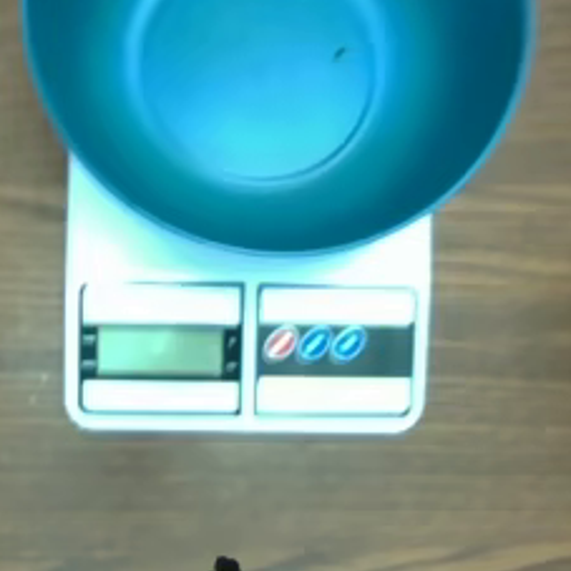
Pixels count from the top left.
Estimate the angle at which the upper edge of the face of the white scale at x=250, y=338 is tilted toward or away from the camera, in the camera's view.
Toward by 5 deg

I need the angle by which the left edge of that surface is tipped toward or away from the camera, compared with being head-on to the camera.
Toward by 5 deg

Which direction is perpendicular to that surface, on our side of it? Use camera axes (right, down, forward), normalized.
(0.13, 0.02, -0.99)

